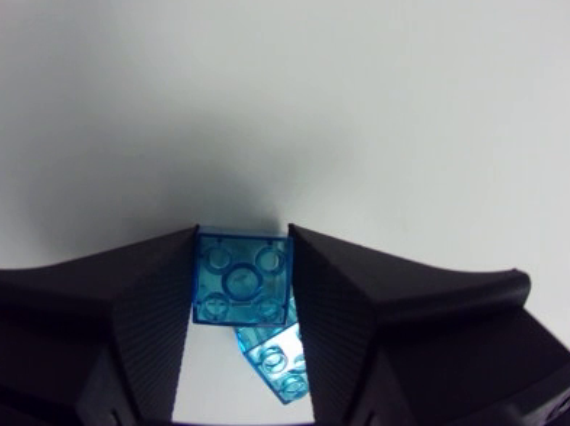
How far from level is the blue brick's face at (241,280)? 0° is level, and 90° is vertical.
11°.
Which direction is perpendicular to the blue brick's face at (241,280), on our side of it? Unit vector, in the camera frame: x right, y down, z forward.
(0.15, -0.07, -0.99)
